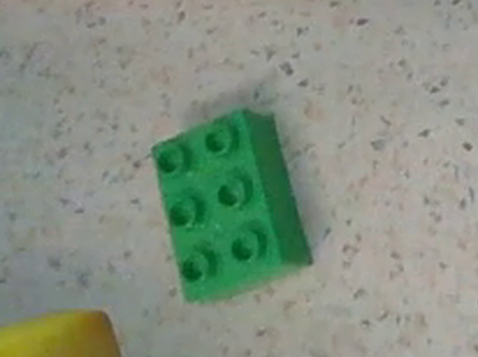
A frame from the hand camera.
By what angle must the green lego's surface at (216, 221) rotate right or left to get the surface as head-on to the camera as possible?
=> turn it right by 31 degrees
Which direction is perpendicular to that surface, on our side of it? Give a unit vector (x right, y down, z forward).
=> x=-0.49, y=-0.05, z=-0.87
